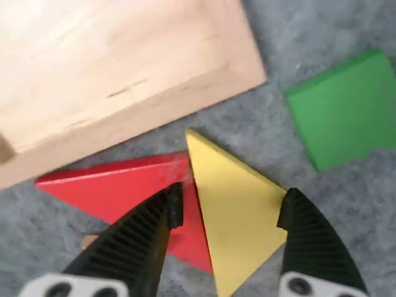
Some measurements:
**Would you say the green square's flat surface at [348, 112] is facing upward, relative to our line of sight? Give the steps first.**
Normal (right, down, forward): [-0.05, 0.44, -0.90]
Result: no

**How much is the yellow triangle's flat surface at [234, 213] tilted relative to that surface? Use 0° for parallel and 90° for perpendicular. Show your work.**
Normal (right, down, forward): [-0.02, 0.42, -0.91]
Other normal: [-0.05, 0.44, -0.90]
Result: 2 deg

